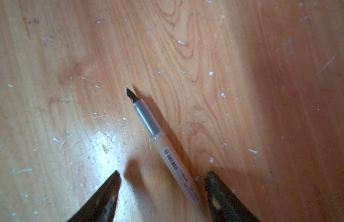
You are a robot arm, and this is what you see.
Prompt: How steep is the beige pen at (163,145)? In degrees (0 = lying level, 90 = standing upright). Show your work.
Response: Ends: lower (208,220); upper (128,87)
Axis, upper to lower (right, down, forward): (0.55, 0.84, -0.01)
Up: (-0.03, 0.01, -1.00)
Result: 0 degrees

